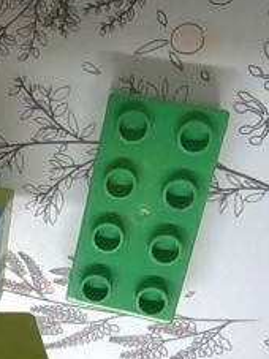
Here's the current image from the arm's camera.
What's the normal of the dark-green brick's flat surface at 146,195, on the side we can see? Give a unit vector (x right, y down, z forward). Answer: x=0.01, y=0.19, z=-0.98
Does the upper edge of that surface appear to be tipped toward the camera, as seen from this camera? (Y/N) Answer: Y
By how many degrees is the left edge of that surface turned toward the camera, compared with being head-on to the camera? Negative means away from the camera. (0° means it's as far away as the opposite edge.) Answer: 2
